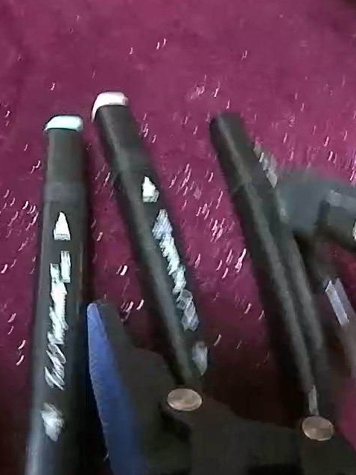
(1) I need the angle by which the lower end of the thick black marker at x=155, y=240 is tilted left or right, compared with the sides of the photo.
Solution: 17 deg right.
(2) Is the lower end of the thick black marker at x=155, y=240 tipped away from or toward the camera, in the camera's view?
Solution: Toward.
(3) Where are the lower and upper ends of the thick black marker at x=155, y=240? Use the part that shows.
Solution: x=197, y=391 and x=104, y=92
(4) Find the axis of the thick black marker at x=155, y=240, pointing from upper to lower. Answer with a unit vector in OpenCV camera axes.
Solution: x=0.30, y=0.86, z=-0.41
